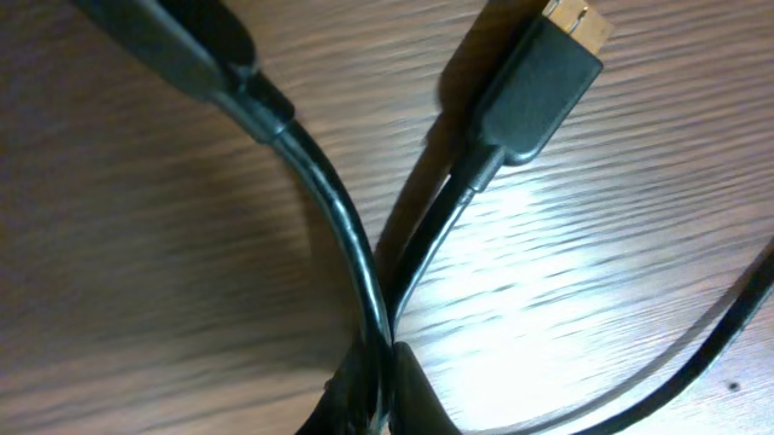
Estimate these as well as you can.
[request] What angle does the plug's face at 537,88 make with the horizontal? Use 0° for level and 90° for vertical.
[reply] 13 degrees
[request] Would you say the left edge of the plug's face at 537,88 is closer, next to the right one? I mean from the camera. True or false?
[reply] True
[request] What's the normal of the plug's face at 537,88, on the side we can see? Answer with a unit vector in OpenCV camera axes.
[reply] (0.10, 0.31, -0.95)
